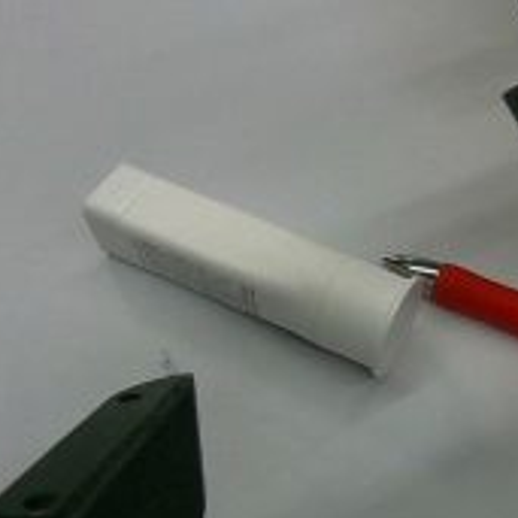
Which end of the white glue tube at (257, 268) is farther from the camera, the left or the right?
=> Left
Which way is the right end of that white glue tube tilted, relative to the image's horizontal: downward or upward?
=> Down
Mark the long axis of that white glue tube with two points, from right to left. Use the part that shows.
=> (408, 331) and (86, 197)
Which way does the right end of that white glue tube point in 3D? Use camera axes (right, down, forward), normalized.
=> x=0.84, y=0.34, z=-0.43
